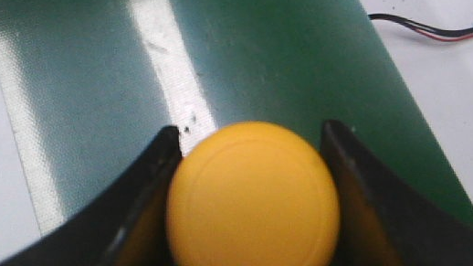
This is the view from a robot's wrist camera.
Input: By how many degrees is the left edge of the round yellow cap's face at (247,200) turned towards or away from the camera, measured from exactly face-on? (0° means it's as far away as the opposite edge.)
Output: 1° towards
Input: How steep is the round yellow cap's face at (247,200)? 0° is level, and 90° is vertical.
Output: 6°
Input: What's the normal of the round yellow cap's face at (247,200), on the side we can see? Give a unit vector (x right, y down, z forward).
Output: (0.00, -0.25, -0.97)
